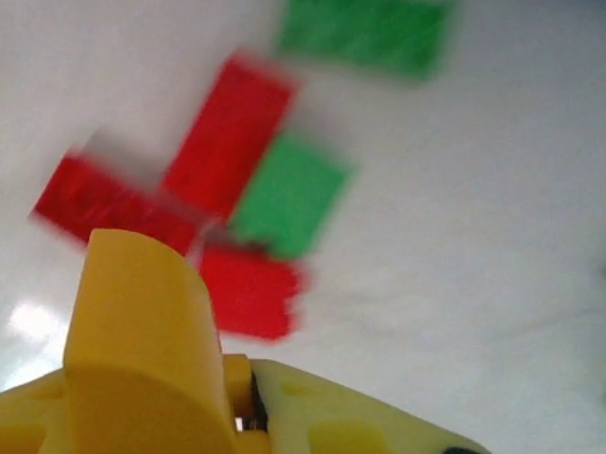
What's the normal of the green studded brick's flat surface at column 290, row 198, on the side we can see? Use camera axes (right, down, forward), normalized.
x=0.14, y=0.16, z=-0.98
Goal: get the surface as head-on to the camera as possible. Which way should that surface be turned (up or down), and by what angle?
Turn it 6 degrees up.
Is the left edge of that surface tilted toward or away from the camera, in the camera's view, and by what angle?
7 degrees toward.
